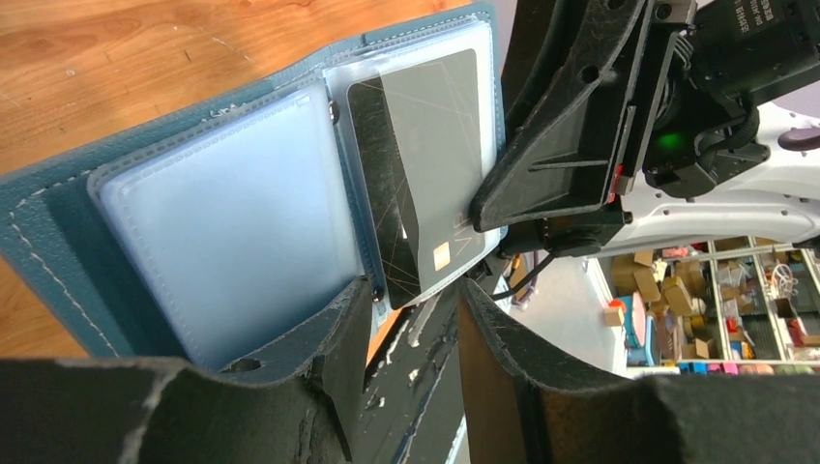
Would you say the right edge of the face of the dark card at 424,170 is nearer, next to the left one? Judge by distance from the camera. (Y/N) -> N
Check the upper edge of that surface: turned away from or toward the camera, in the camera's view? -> Toward the camera
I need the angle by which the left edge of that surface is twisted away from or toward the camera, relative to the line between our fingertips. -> Toward the camera by 37°
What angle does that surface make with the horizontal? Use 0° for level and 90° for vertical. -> 33°
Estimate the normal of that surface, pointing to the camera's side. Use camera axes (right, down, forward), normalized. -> x=0.60, y=0.34, z=-0.73
